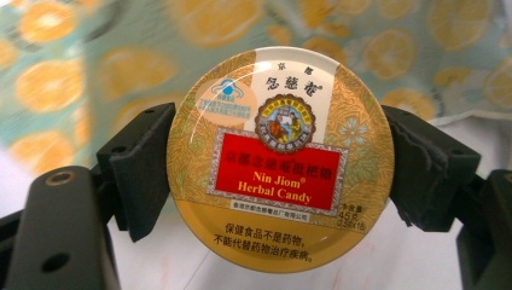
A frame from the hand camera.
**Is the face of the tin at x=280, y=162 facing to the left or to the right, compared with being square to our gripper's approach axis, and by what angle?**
1° left

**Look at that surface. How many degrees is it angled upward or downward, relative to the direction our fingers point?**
15° up

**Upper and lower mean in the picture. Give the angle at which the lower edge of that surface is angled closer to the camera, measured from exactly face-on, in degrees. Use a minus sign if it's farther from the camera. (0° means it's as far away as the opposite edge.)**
-7

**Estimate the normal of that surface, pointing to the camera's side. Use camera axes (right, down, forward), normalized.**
x=-0.02, y=0.05, z=-1.00

